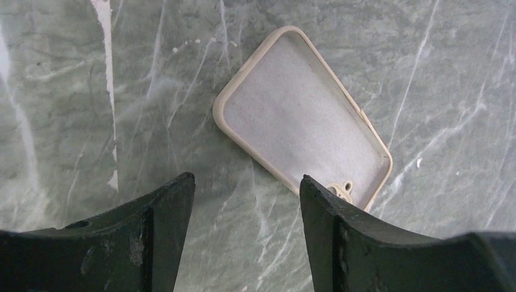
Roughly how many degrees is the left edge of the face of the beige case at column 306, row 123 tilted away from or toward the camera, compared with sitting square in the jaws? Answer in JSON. {"direction": "toward", "degrees": 27}
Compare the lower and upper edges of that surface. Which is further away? The lower edge.
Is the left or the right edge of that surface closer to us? The left edge.
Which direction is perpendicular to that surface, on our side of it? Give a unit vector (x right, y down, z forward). x=0.45, y=0.19, z=-0.87
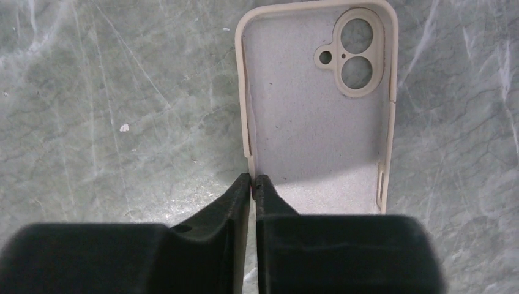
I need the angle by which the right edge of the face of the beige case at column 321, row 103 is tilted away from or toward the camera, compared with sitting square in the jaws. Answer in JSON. {"direction": "away", "degrees": 2}
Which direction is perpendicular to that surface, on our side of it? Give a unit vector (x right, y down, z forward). x=0.01, y=0.31, z=-0.95
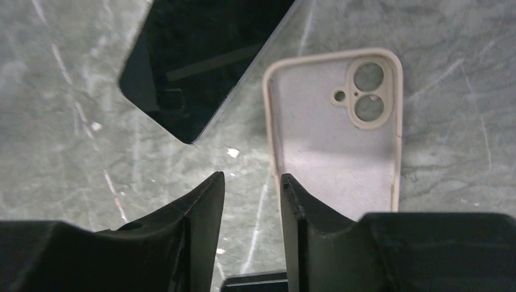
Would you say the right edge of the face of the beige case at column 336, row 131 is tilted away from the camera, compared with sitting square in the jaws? No.
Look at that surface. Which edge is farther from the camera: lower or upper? The lower edge.
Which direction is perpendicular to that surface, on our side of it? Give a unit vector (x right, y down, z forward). x=-0.22, y=0.37, z=-0.90
